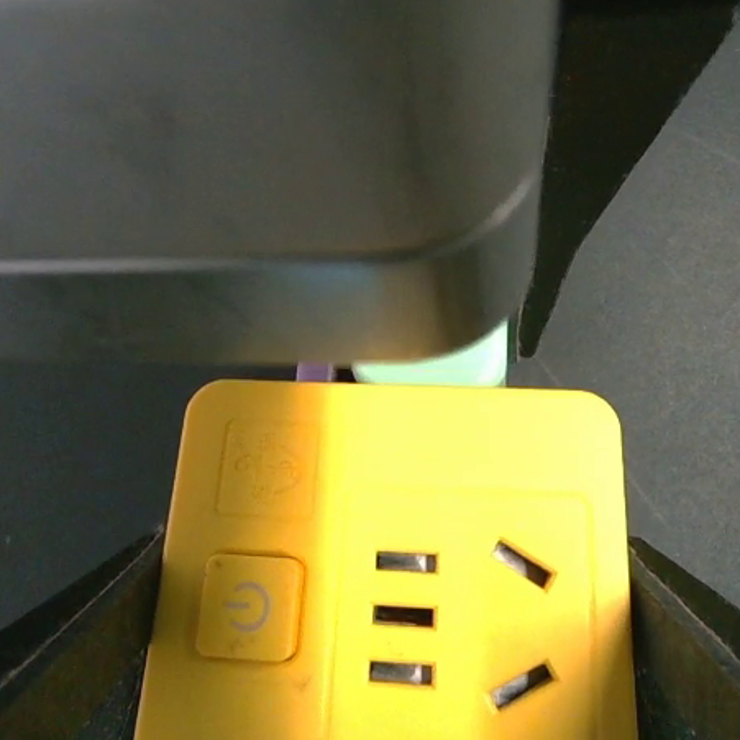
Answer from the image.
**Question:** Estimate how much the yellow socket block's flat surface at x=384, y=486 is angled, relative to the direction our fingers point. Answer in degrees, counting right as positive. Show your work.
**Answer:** Normal (right, down, forward): (-0.08, -0.25, -0.96)
Fingers: (0.04, -0.46, 0.89)
Result: -3

